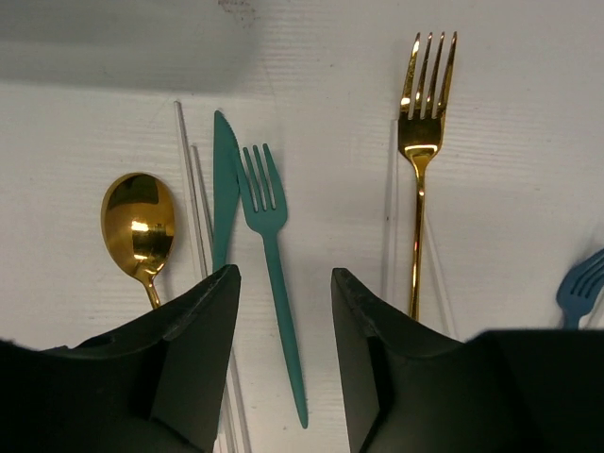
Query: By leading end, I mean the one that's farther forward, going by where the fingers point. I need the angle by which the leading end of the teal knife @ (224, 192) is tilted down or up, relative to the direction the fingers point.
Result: 54 deg up
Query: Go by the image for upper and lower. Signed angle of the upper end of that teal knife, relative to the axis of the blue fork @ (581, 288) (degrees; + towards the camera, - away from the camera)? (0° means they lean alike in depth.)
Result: -1
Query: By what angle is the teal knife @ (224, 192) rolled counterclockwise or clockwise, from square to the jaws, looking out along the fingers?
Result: 6 deg clockwise
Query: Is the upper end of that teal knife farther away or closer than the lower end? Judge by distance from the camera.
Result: closer
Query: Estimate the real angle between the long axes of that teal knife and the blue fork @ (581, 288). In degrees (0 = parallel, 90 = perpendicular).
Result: 6 deg
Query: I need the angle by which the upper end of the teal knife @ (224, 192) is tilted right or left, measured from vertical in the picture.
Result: 2 deg right
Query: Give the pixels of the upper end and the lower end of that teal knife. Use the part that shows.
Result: (228, 111) and (221, 271)
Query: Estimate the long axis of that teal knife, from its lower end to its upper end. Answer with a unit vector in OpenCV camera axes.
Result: (0.09, -0.97, -0.23)
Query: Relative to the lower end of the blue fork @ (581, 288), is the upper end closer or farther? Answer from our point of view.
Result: closer
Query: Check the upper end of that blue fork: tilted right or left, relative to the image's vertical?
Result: right
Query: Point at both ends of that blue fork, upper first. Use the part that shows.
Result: (598, 248) and (564, 328)
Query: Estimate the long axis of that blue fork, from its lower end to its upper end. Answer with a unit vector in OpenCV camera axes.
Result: (0.20, -0.95, -0.22)
